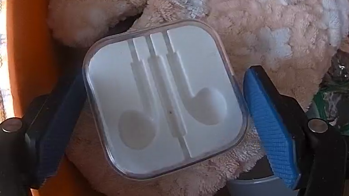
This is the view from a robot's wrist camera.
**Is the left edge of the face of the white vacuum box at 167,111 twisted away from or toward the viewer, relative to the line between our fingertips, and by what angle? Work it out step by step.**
Normal (right, down, forward): x=0.11, y=-0.13, z=-0.99
Line between the fingertips: x=1.00, y=-0.01, z=0.05
Result: toward the viewer by 3°

